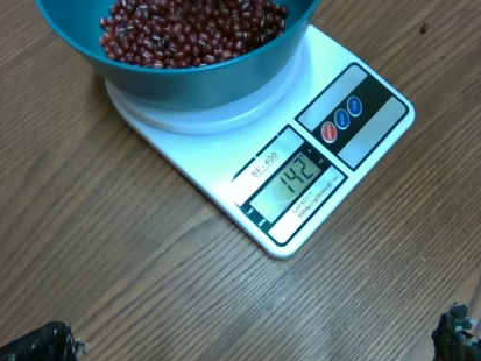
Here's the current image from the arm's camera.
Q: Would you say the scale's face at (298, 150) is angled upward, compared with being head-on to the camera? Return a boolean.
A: True
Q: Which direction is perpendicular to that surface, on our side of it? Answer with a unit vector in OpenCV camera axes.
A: [0.01, -0.32, -0.95]
